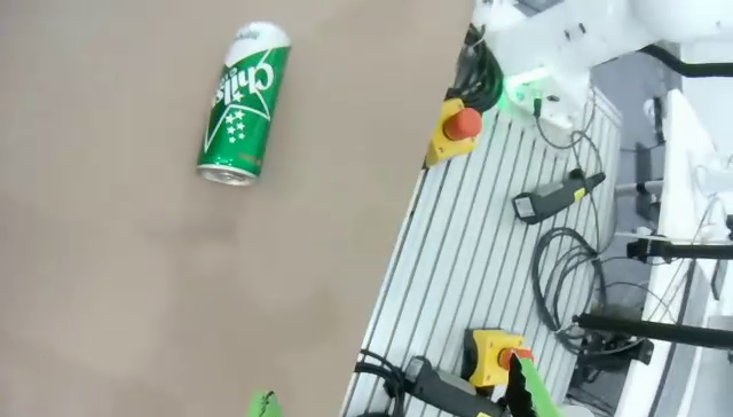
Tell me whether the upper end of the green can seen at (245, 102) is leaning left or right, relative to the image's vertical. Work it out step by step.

Ends: upper (266, 21); lower (227, 184)
Result: Right.

